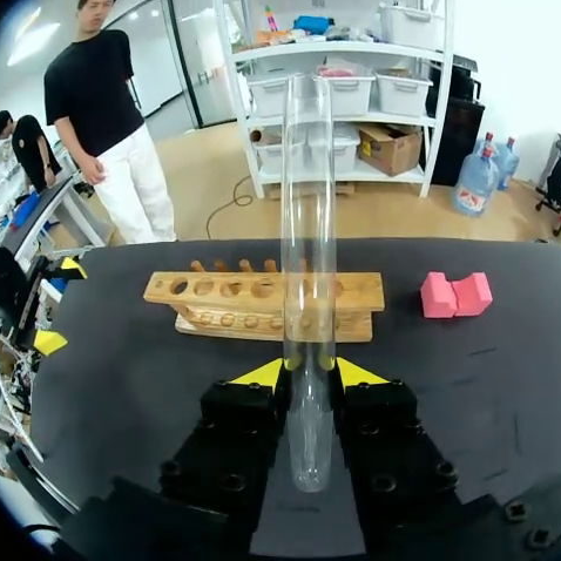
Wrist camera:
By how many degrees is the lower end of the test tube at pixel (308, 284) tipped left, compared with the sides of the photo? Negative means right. -1
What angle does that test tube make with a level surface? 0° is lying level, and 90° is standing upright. 35°
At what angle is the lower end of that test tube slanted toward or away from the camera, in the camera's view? 5° away
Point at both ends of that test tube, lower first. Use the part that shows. (313, 492) and (308, 74)
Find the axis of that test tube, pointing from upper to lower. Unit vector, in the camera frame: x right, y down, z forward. (0.01, 1.00, 0.02)
